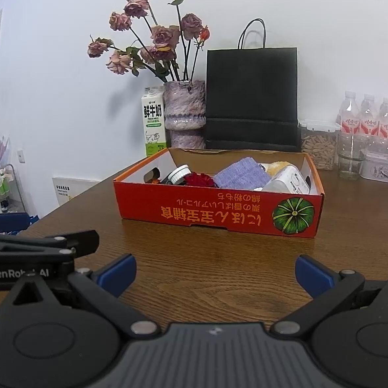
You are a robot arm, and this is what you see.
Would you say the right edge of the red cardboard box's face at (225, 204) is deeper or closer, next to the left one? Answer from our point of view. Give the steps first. Normal (right, down, forward): x=-0.31, y=0.45, z=-0.84
Result: closer
